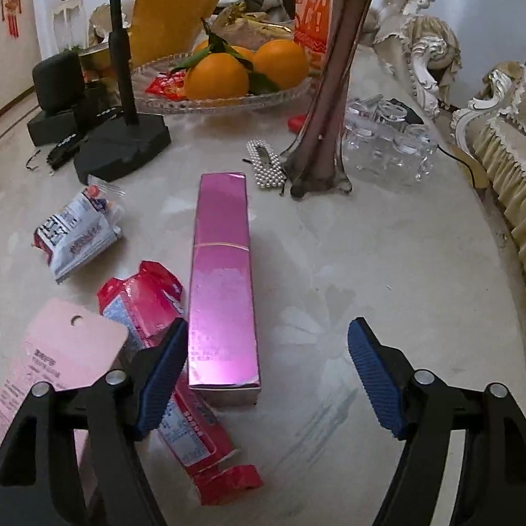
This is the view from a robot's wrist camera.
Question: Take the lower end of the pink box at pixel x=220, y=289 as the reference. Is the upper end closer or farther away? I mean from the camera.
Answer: Farther away.

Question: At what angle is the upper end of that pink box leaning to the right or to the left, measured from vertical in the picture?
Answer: 2 degrees left.

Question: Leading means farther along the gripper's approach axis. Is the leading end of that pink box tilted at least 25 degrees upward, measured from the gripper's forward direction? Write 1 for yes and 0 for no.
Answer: 1

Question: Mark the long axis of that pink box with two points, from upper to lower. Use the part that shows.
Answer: x=220, y=173 and x=226, y=405

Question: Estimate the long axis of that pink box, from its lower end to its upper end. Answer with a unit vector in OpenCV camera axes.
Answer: [-0.10, -0.82, 0.56]

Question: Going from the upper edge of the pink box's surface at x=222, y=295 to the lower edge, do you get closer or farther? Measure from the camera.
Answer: Closer.

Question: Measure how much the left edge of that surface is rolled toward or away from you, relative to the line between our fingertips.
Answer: 4 degrees toward.

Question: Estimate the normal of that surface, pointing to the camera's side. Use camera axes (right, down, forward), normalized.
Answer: [0.06, -0.56, -0.82]

